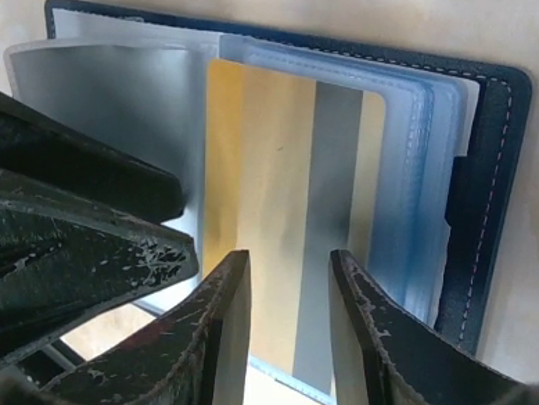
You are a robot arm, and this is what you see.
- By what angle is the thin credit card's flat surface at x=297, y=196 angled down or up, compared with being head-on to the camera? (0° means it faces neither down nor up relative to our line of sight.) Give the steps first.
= Normal (right, down, forward): [-0.61, 0.24, -0.76]
Result: Down by 16°.
